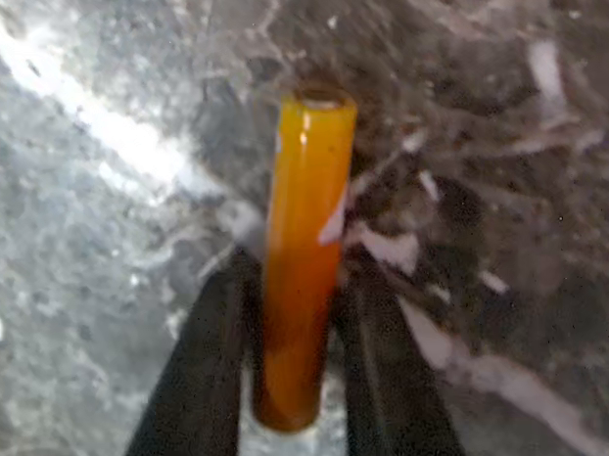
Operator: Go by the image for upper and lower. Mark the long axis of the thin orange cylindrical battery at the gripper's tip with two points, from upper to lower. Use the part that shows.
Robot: (x=320, y=87) and (x=283, y=431)
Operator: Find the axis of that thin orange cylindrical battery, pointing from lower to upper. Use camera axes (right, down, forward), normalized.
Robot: [0.11, -0.87, -0.49]
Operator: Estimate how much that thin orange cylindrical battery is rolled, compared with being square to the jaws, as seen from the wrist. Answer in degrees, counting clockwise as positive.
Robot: 7
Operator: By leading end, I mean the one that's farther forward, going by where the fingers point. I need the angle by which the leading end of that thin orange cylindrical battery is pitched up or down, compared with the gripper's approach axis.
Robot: Up by 70°
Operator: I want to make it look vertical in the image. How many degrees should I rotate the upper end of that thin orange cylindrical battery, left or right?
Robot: Turn it left by 6°
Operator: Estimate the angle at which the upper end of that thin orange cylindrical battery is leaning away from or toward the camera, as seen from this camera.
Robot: Toward by 32°
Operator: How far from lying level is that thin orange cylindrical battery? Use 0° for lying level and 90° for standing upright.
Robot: 1°
